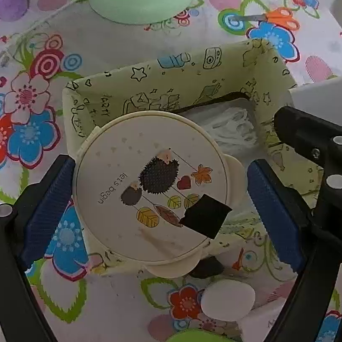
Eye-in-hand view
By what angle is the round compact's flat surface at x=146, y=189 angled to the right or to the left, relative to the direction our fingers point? 2 degrees right
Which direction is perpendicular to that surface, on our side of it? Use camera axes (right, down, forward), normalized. x=0.08, y=-0.06, z=-0.99
